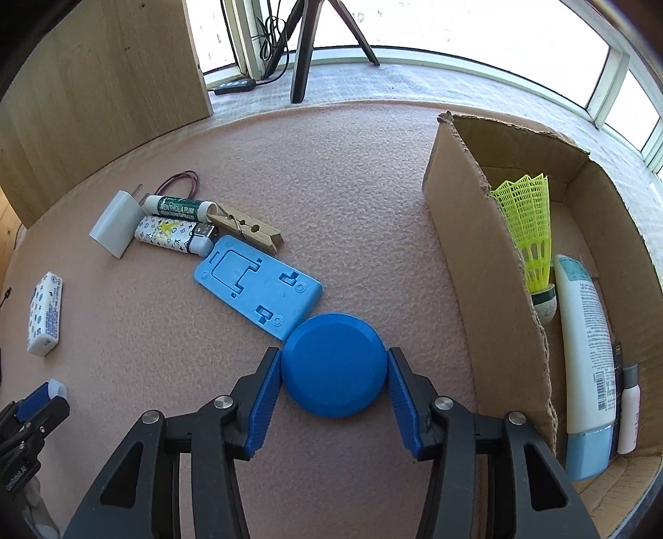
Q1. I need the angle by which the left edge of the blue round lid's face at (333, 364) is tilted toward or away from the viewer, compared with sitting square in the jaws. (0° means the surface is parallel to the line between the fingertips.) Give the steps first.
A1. Normal (right, down, forward): (-0.06, -0.40, -0.91)
Line between the fingertips: (1.00, 0.00, 0.00)
Result: Away by 3°.

